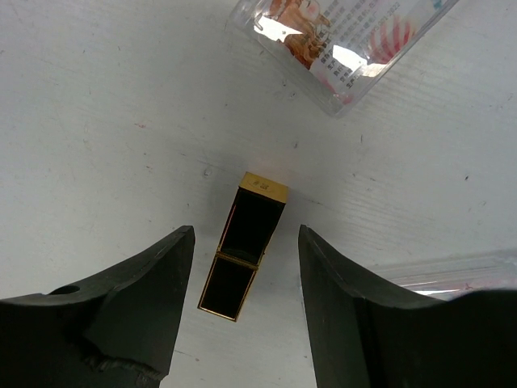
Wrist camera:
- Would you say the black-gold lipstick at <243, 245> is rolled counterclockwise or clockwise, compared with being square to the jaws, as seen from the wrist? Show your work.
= Ends: upper <268, 179>; lower <217, 315>
Axis, lower to upper (right, down, forward): x=0.32, y=-0.87, z=-0.38
Fingers: x=0.01, y=-0.77, z=0.64
Result: clockwise
